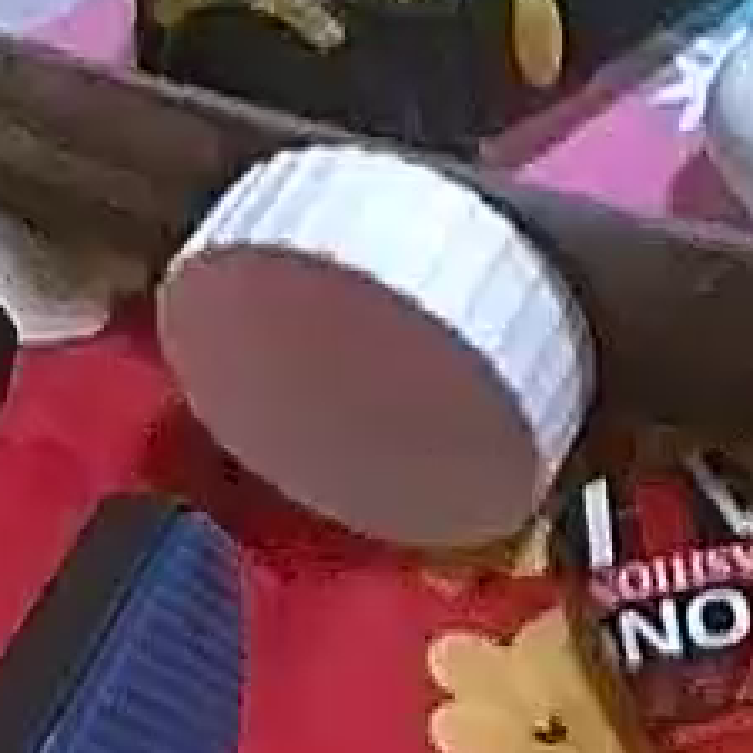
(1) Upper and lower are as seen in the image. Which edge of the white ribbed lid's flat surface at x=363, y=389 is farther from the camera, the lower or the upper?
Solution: lower
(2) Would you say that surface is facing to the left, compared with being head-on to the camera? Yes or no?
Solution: yes
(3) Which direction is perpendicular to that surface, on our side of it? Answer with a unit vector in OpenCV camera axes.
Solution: x=-0.46, y=0.66, z=-0.60
